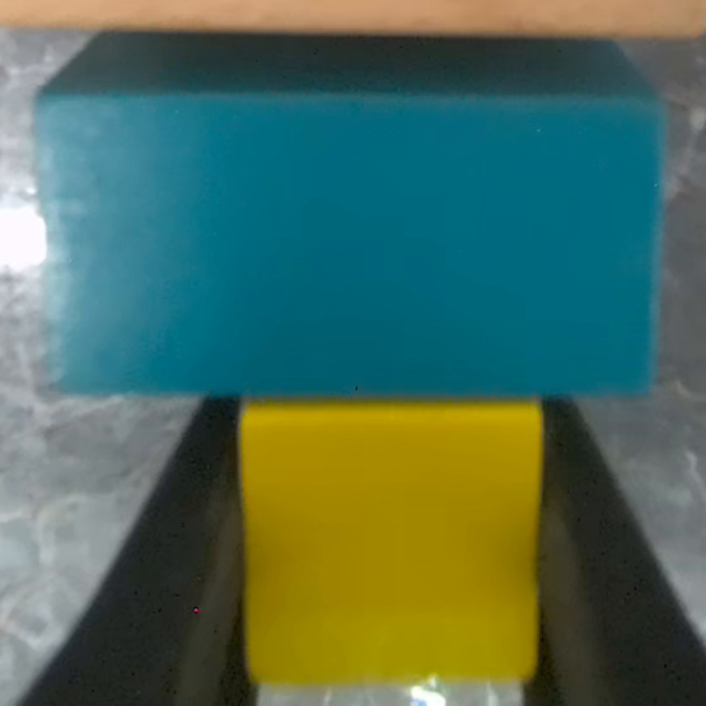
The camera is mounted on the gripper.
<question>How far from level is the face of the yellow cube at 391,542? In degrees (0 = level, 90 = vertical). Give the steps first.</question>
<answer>Normal (right, down, forward): x=0.02, y=0.54, z=-0.84
Up: x=-0.01, y=0.55, z=-0.83
Result: 1 degree</answer>
